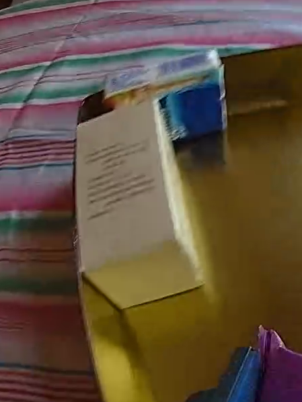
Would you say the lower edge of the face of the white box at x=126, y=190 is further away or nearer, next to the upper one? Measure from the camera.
nearer
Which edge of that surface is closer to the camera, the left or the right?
the right edge
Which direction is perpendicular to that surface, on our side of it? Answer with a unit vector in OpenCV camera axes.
(-0.27, -0.53, -0.80)
